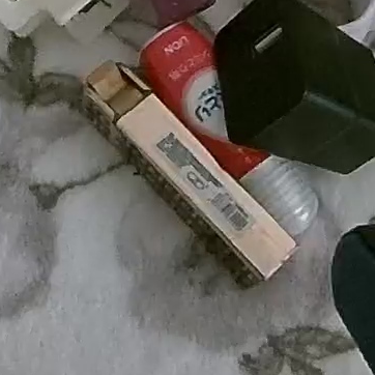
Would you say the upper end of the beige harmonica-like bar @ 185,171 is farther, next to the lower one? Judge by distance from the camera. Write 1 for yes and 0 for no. 1
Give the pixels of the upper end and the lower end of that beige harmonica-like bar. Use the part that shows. 93,70 and 277,272
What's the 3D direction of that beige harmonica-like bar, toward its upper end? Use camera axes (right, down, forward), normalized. x=-0.67, y=-0.73, z=0.14
